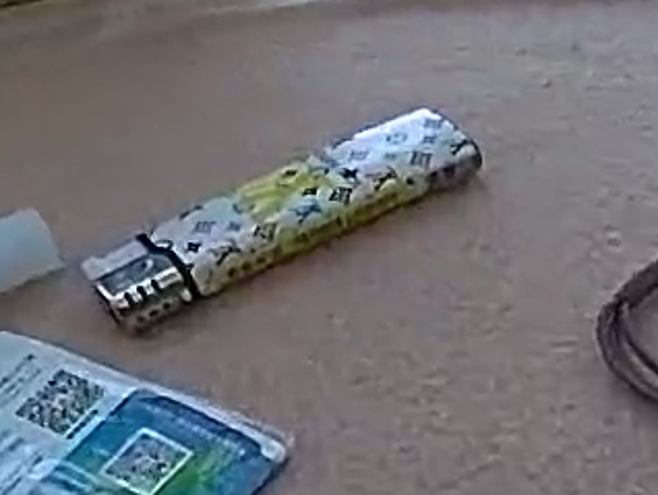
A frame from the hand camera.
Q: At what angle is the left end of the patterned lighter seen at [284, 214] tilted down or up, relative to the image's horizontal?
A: 24 deg down.
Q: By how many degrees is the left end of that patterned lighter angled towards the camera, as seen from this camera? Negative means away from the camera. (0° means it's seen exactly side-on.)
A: 14
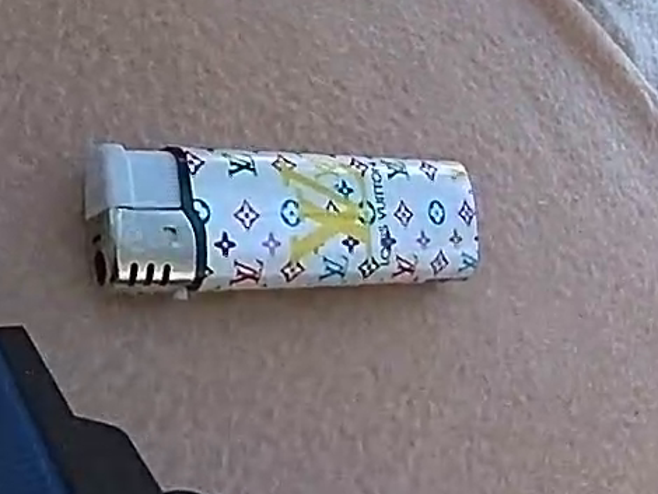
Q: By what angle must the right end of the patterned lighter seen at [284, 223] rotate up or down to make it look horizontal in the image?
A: 0 deg.
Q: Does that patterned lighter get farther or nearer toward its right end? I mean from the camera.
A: Farther.
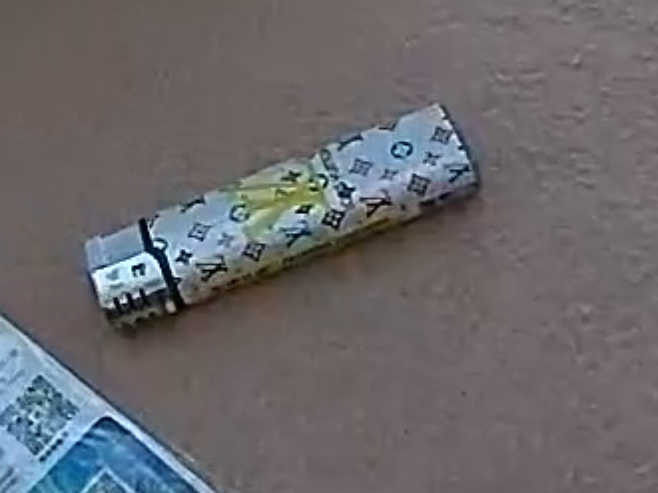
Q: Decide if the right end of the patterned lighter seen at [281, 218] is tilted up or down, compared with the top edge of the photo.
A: Up.
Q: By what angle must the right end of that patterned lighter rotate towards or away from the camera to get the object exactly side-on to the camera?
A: 0 deg.
